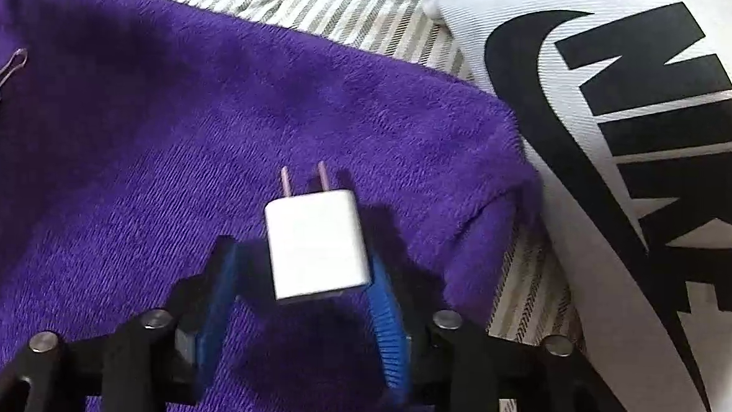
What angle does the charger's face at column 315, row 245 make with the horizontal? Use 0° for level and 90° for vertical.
3°
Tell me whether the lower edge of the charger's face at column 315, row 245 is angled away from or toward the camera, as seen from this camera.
Toward
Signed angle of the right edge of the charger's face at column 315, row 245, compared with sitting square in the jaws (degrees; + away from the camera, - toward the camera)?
-5
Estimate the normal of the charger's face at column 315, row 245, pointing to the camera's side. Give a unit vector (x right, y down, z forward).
(0.08, -0.30, -0.95)
